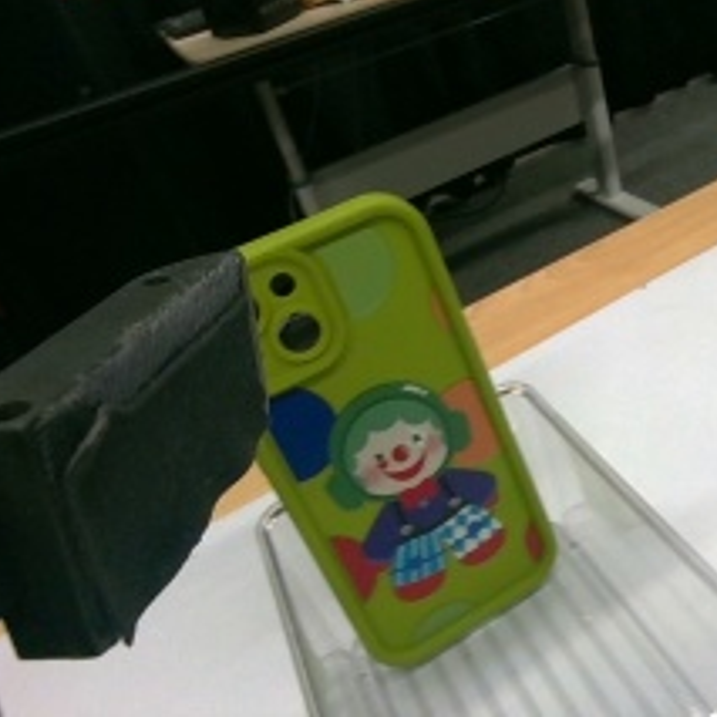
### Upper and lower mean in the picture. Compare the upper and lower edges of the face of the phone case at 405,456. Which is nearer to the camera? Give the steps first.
Normal (right, down, forward): (0.18, 0.25, -0.95)
Result: Upper.

